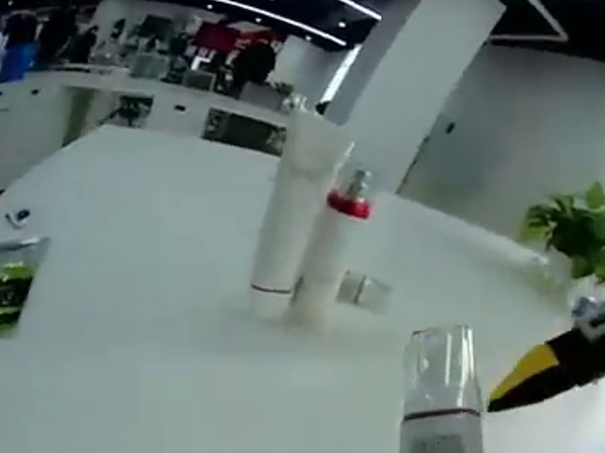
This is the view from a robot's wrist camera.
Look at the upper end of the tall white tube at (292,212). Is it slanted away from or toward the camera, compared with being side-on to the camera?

toward

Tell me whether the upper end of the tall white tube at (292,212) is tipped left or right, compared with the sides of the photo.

right

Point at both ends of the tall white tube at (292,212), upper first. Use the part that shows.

(328,116) and (266,311)

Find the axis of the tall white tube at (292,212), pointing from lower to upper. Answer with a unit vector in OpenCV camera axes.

(0.28, -0.92, -0.28)

